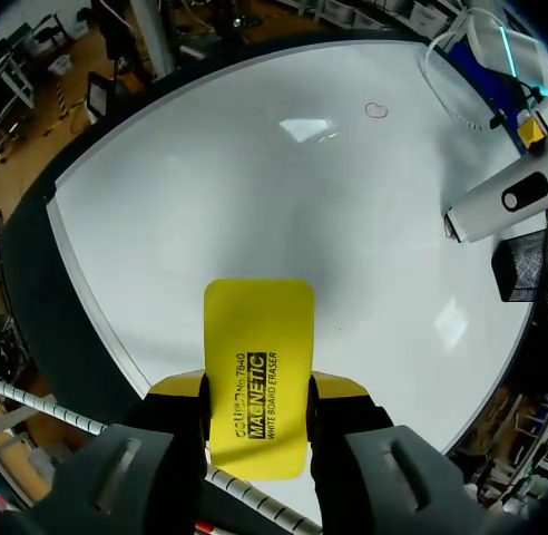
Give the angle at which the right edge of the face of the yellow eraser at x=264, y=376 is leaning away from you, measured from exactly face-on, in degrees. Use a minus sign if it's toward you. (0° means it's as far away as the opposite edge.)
4

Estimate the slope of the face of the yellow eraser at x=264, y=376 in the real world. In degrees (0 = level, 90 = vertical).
4°

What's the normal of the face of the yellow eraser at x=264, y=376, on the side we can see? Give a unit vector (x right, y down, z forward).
[0.10, -0.18, -0.98]

